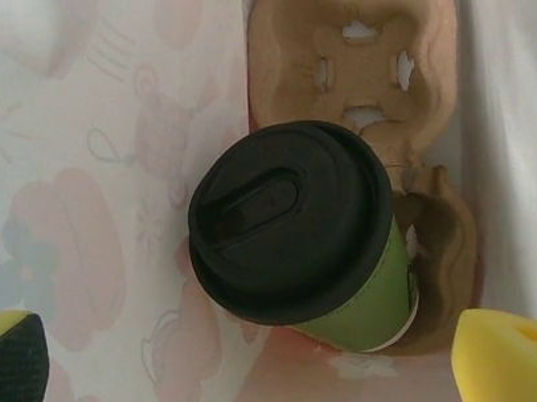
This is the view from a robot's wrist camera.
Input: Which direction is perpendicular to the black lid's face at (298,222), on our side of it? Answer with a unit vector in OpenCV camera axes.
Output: [-0.36, -0.21, -0.91]
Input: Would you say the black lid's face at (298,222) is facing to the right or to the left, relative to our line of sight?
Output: left
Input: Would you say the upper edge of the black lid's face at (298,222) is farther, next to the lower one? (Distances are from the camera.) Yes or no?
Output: yes
